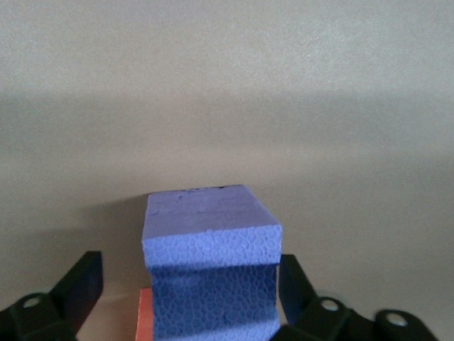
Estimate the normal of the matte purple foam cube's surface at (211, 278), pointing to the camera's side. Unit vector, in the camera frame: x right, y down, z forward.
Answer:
(0.18, 0.23, -0.96)
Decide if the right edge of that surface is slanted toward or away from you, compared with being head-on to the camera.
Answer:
Away.
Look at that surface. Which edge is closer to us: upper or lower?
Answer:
Upper.
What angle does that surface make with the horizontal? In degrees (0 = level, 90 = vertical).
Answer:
2 deg.
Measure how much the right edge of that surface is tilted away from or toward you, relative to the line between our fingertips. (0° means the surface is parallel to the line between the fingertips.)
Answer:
8 deg away.
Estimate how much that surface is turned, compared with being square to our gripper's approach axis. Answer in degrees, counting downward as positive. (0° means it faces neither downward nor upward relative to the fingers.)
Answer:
6
